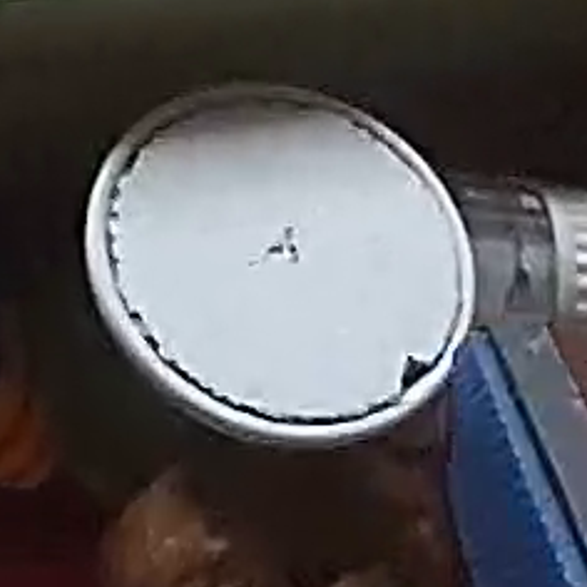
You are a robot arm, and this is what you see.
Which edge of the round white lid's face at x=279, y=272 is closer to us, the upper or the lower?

Lower

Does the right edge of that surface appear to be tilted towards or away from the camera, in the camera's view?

Away

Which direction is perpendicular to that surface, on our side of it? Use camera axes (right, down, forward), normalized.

[0.30, -0.44, -0.85]

